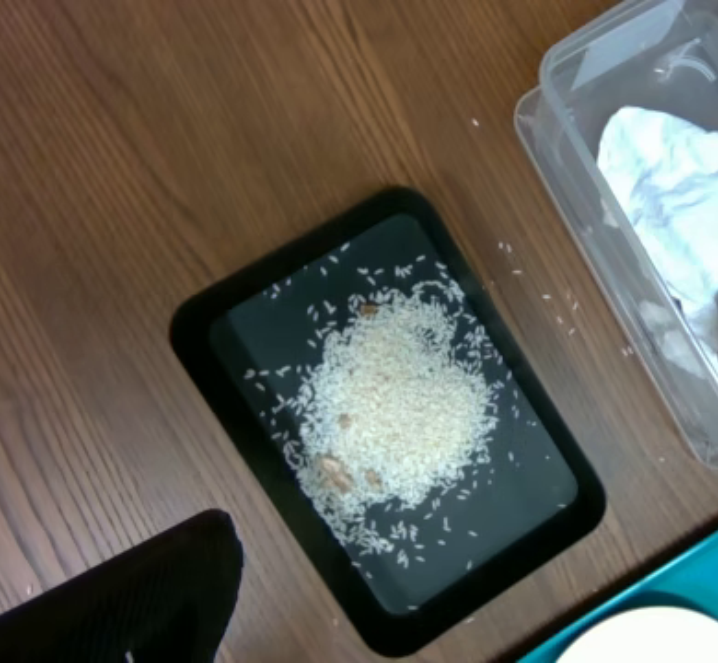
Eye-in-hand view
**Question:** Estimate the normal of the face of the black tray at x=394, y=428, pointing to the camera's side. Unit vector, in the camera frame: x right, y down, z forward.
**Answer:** x=-0.11, y=-0.02, z=-0.99

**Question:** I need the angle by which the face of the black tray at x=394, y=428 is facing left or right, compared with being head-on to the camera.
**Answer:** Left by 3 deg.

